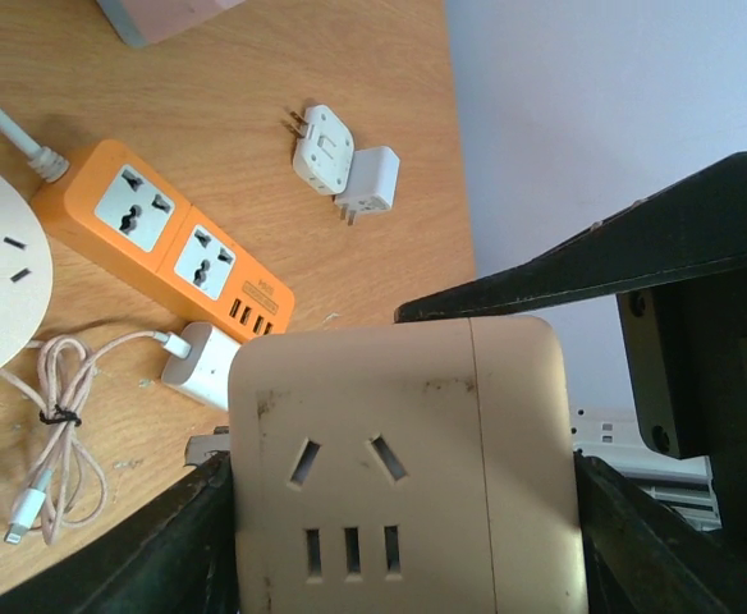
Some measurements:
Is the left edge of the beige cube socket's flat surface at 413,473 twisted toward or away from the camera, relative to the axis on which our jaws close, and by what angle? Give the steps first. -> Normal (right, down, forward): [-0.11, -0.10, -0.99]
Line between the fingertips: [1.00, 0.01, -0.08]
Result: away from the camera by 2°
